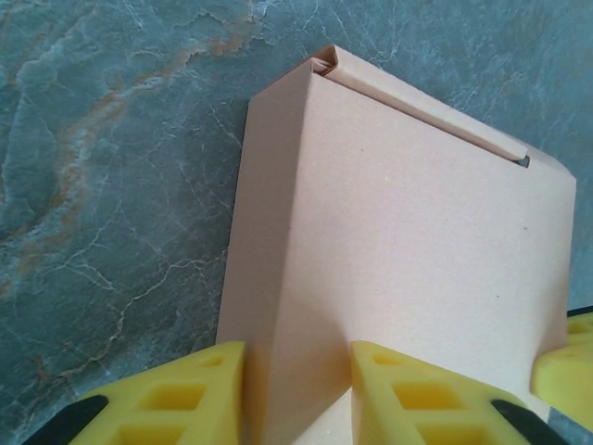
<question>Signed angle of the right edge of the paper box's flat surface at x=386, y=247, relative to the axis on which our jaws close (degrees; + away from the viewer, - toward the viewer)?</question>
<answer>33</answer>
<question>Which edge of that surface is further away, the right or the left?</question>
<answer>right</answer>
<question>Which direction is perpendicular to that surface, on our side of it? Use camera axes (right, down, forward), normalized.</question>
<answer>x=0.53, y=0.02, z=-0.85</answer>
